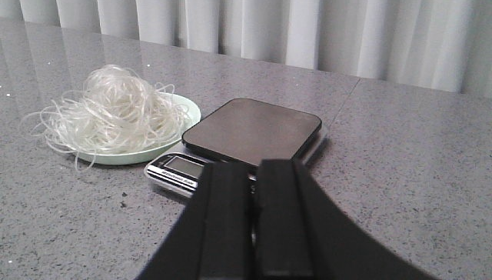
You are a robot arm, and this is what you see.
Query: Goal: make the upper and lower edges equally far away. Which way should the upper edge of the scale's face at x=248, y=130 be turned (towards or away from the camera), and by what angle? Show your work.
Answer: Normal (right, down, forward): x=0.01, y=-0.85, z=-0.53
Result: turn it 59 degrees towards the camera
